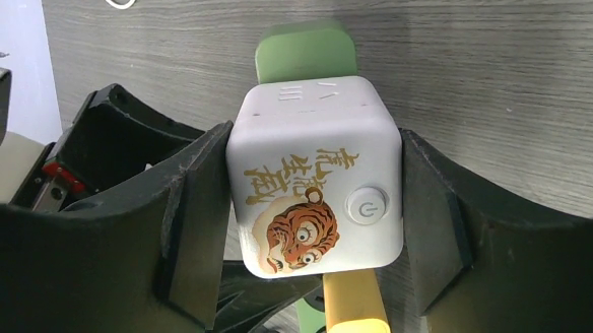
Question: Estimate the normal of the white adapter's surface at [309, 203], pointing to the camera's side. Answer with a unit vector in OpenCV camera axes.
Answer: (-0.01, 0.43, -0.90)

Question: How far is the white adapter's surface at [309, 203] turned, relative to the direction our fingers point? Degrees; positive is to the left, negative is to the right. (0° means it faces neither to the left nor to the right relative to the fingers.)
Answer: -4

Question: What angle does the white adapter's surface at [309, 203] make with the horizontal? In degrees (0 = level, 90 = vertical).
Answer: 43 degrees

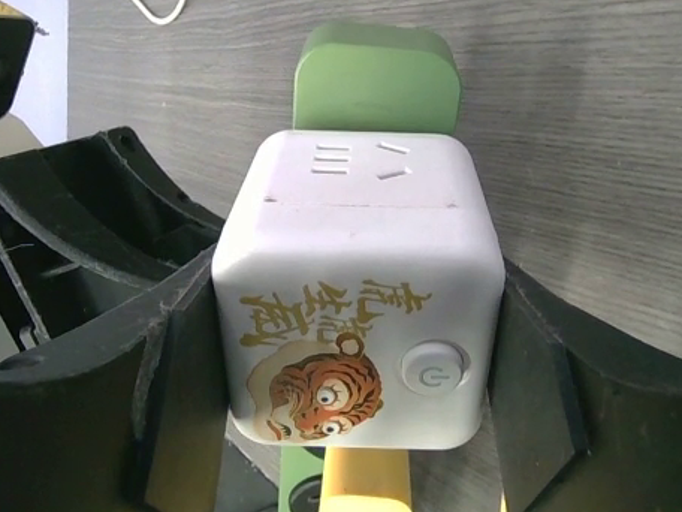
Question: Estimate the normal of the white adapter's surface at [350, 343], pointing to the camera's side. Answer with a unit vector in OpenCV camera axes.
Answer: (-0.04, 0.48, -0.88)

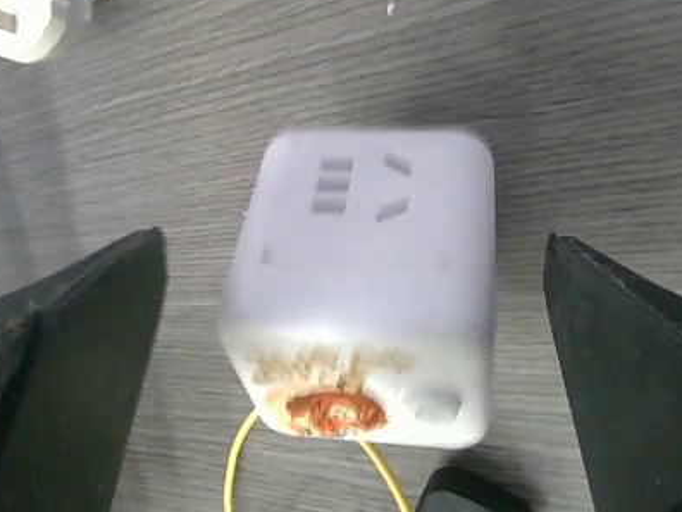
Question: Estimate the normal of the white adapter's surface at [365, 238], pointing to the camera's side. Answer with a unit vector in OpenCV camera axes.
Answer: (-0.14, -0.56, -0.82)

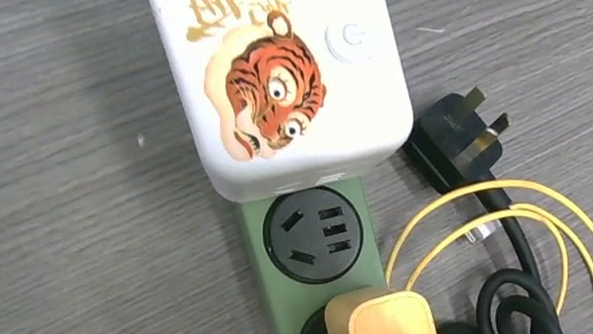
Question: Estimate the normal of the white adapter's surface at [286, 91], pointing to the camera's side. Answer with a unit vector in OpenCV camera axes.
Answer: (0.09, -0.15, -0.98)

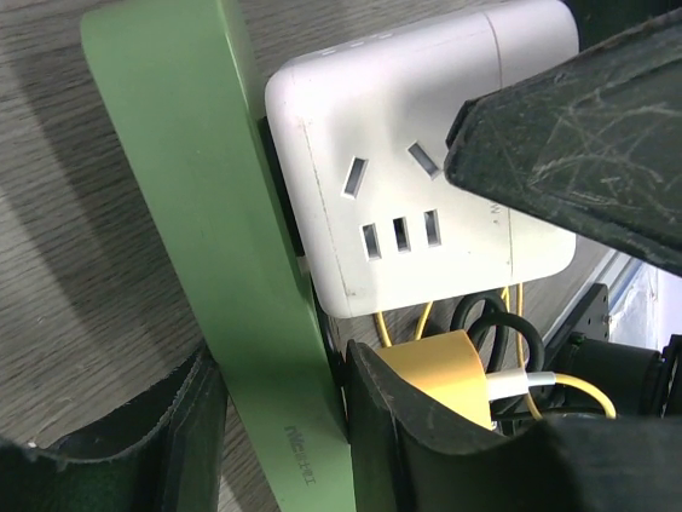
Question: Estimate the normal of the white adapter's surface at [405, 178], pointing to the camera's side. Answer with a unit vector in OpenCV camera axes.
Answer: (0.02, 0.39, -0.92)

